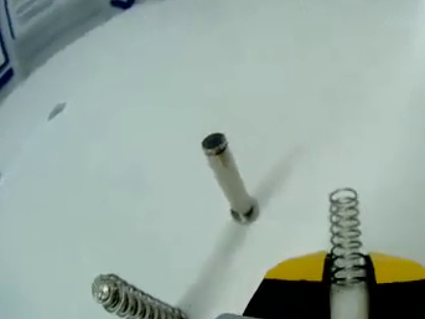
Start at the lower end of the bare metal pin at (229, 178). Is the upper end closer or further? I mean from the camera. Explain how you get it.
Ends: upper (210, 134); lower (250, 221)
Axis, lower to upper (right, down, forward): x=-0.31, y=-0.65, z=-0.69
Result: closer
